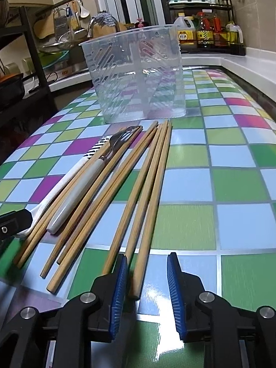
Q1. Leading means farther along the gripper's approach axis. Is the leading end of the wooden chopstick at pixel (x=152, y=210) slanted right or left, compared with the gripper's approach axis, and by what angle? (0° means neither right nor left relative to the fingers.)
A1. 12 deg right.

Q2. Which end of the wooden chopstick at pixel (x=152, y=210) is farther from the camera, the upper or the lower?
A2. The upper end.

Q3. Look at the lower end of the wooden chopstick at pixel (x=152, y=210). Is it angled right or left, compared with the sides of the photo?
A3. Left.

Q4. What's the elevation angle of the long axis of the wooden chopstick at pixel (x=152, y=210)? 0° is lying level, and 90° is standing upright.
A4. 0 deg.

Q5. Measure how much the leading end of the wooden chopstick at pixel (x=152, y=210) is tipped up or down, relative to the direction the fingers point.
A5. 35 deg up.

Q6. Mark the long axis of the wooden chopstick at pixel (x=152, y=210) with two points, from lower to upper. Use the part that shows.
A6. (x=133, y=298) and (x=171, y=122)

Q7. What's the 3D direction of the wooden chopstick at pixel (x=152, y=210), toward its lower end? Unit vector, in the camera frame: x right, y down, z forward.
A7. [-0.21, 0.65, -0.73]

